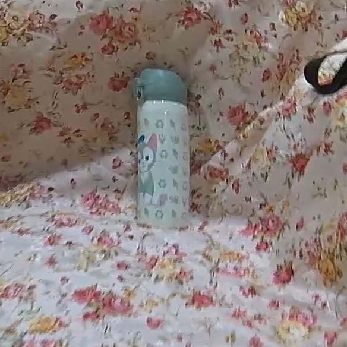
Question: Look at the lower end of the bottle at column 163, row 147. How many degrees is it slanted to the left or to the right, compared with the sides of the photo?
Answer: 2 deg right

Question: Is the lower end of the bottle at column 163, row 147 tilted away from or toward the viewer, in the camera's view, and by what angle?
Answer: 5 deg toward

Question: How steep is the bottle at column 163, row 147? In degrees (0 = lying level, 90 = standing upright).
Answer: 69 deg

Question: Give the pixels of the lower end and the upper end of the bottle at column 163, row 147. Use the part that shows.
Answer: column 163, row 226 and column 159, row 68

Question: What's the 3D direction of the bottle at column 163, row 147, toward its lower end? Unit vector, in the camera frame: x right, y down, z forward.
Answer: x=-0.03, y=1.00, z=-0.03

